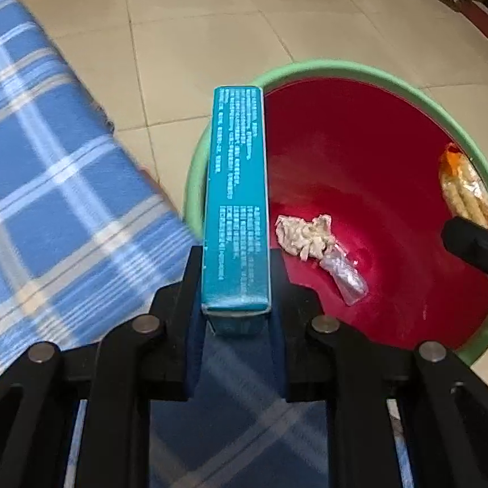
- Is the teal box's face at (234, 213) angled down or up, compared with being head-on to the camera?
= up
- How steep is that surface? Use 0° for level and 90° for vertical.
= 6°
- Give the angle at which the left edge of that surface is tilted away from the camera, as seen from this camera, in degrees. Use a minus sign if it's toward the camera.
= 0
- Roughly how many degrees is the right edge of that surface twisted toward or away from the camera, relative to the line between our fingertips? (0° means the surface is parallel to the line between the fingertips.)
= 0°
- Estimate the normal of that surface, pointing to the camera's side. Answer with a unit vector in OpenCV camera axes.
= x=0.03, y=-0.37, z=-0.93
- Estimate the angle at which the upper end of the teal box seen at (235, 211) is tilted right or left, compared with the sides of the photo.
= 0°
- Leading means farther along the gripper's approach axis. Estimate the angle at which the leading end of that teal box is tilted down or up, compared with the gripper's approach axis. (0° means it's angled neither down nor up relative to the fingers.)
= up by 41°
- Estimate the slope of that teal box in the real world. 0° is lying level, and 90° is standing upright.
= 0°
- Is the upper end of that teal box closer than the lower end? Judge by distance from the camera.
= no
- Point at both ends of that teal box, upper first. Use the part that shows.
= (236, 85) and (234, 336)
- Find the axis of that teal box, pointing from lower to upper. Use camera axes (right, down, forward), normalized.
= x=0.00, y=-0.93, z=0.37
